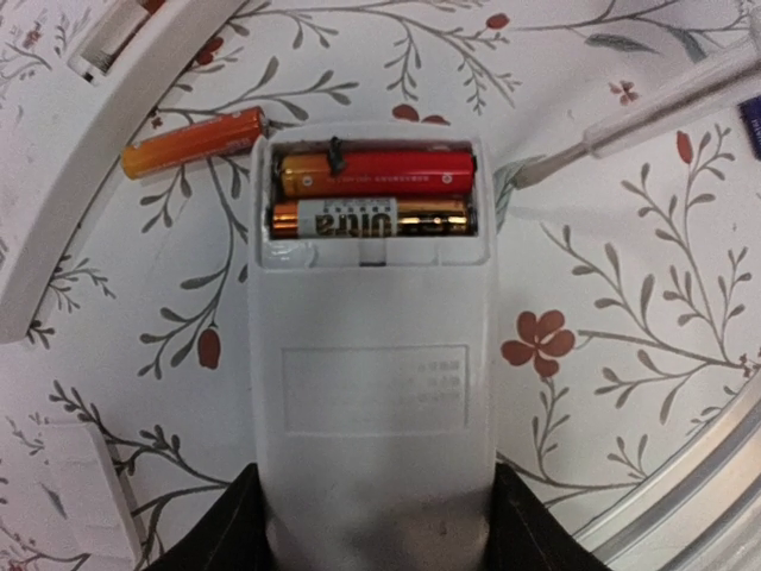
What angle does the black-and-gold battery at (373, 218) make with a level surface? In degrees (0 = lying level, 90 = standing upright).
6 deg
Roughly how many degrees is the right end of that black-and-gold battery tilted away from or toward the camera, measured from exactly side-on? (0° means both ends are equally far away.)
4 deg away
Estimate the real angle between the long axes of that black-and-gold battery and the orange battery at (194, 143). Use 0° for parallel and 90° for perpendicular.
10 deg
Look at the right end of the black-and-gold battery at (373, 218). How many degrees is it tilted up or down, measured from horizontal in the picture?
0 deg
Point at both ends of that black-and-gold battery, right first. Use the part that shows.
(476, 218) and (271, 220)
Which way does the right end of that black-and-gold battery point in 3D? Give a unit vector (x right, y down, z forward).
x=1.00, y=-0.02, z=0.07
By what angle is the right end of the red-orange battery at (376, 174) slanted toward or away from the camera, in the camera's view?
2 deg away
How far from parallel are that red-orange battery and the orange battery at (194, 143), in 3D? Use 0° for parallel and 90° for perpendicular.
7 deg
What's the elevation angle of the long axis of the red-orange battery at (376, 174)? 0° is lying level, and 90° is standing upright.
4 deg
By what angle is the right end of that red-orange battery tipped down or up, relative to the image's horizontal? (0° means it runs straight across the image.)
3 deg up
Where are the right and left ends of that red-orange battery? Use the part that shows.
(475, 172) and (278, 181)
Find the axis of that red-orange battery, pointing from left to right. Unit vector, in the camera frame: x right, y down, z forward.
x=1.00, y=-0.05, z=0.03
